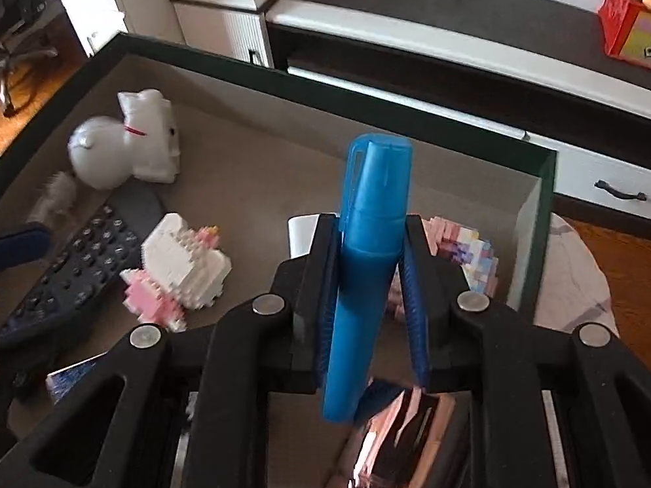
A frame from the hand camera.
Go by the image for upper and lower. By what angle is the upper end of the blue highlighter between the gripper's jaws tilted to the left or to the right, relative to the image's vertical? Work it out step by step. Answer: Ends: upper column 389, row 136; lower column 338, row 422
Result: to the right by 10°
